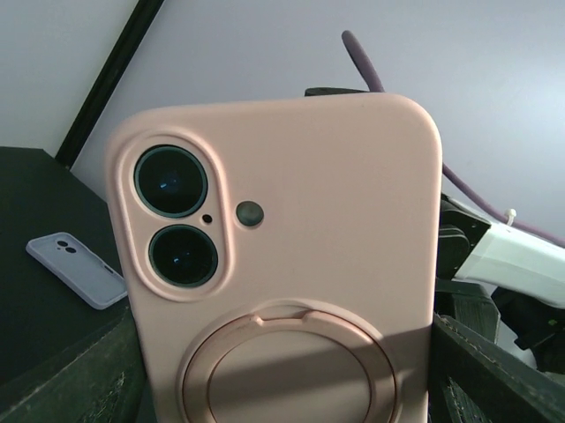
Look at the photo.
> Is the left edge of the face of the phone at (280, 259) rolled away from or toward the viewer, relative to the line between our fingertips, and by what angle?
2° toward.
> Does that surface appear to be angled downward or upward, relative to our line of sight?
Down.
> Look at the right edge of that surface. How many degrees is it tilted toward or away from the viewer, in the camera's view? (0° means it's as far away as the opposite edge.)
1° away.
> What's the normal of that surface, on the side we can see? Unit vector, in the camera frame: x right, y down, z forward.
[0.02, 0.21, -0.98]
